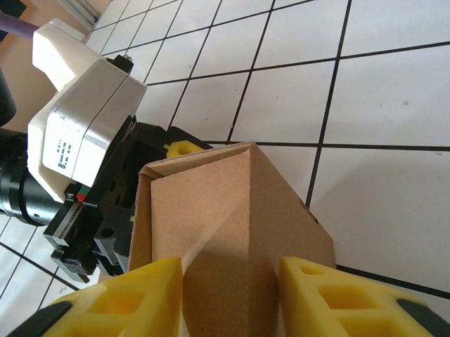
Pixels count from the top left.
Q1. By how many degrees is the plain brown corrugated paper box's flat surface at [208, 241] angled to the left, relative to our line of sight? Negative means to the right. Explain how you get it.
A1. Normal (right, down, forward): (-0.56, -0.30, -0.77)
Result: 37

